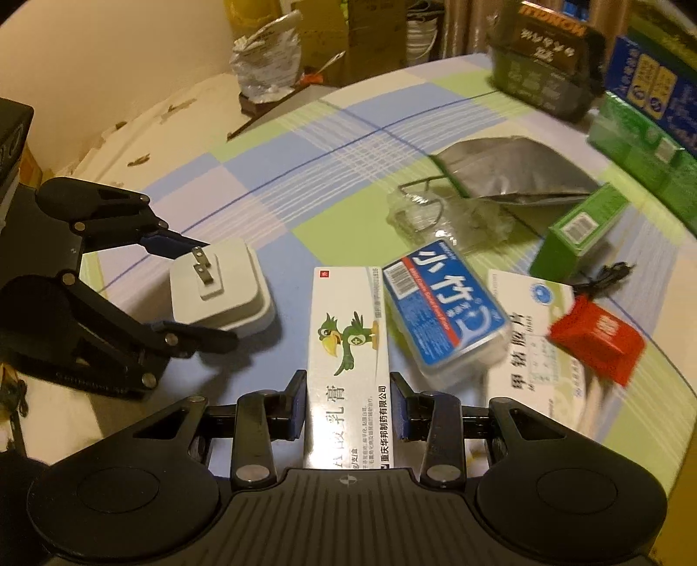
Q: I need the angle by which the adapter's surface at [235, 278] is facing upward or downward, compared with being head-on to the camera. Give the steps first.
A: Normal (right, down, forward): (0.03, -0.58, -0.82)
Result: 37° upward
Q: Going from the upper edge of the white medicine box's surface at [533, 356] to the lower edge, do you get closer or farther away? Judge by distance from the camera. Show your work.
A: Normal (right, down, forward): (-0.04, -0.58, -0.82)
Result: closer
